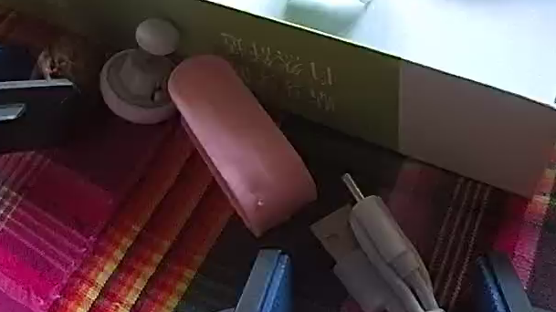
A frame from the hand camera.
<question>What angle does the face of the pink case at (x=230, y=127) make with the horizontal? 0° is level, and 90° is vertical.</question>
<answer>7°.</answer>
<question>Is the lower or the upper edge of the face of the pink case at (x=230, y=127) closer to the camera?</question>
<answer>The lower edge.</answer>
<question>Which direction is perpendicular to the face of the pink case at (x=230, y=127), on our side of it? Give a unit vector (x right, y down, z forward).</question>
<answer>[-0.08, -0.50, -0.86]</answer>
